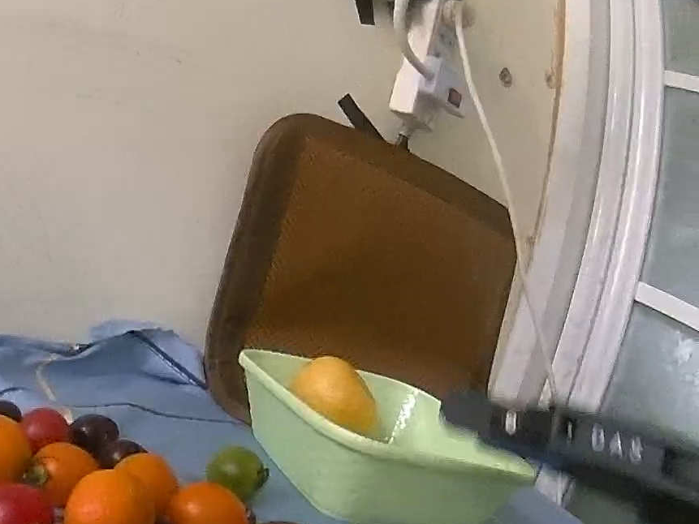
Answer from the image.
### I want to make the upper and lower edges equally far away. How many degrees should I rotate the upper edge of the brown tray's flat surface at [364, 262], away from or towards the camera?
Turn it 14 degrees away from the camera

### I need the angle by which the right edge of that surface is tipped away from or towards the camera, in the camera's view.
36 degrees away from the camera

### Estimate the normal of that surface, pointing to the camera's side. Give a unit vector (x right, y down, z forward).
(0.56, 0.20, -0.80)

